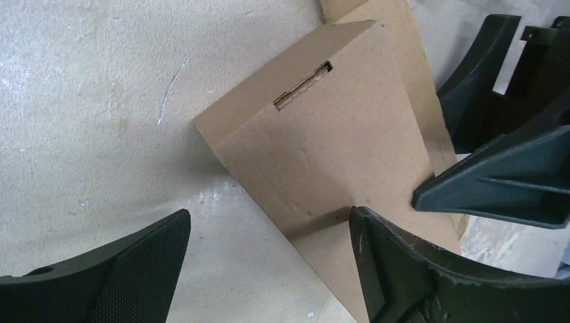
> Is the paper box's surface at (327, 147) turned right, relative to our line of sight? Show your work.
Normal (right, down, forward): [0.39, 0.31, -0.87]
Result: yep
